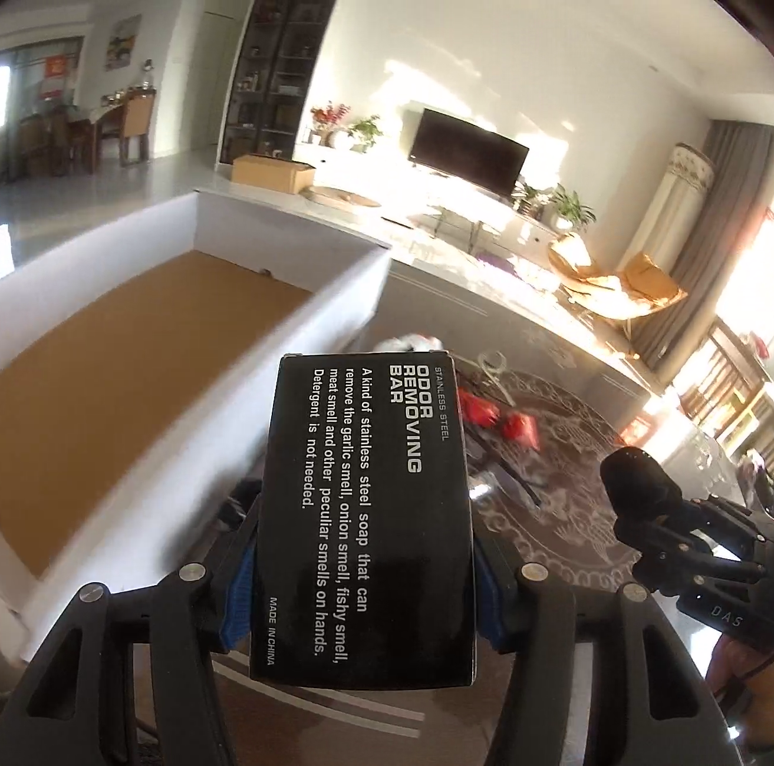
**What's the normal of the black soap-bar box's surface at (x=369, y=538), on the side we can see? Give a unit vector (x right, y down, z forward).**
x=0.02, y=-0.53, z=-0.85

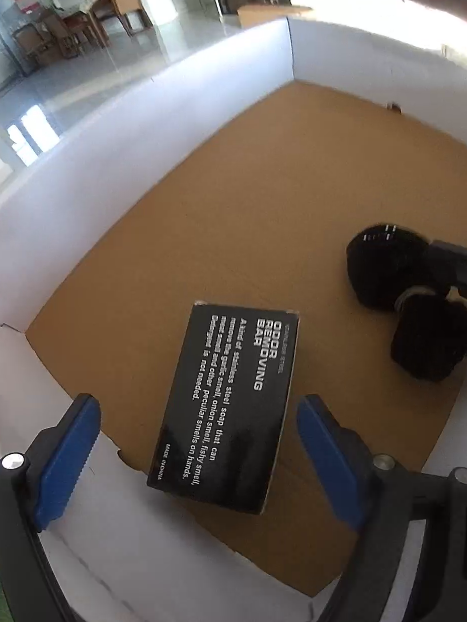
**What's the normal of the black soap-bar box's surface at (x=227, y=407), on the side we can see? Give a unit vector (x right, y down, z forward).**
x=-0.15, y=-0.40, z=-0.91

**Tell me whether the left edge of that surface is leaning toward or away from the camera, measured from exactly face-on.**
Away

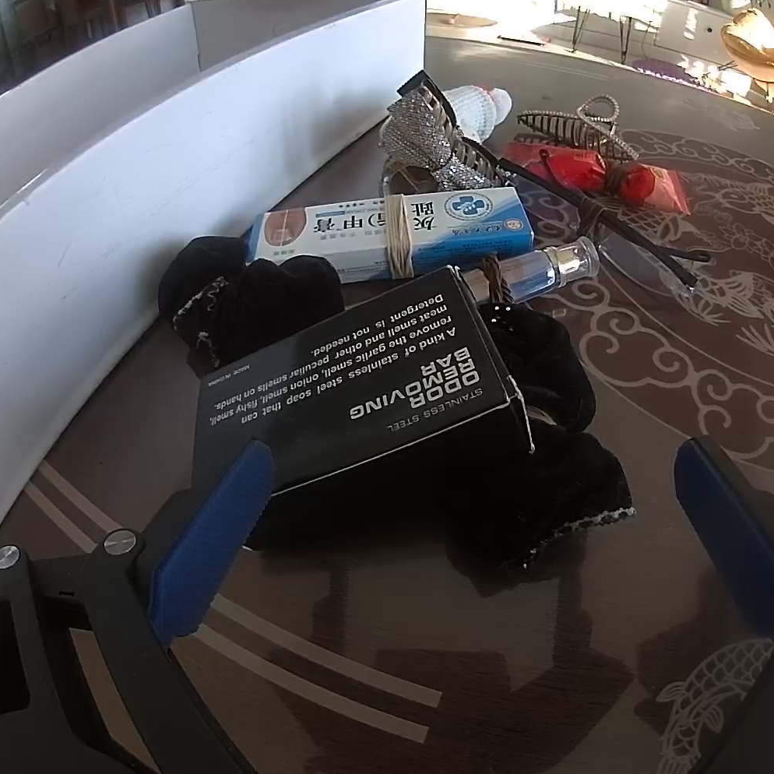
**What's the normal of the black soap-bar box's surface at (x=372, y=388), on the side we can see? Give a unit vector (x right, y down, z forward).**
x=-0.40, y=-0.52, z=-0.75

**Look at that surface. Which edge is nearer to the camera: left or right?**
Right

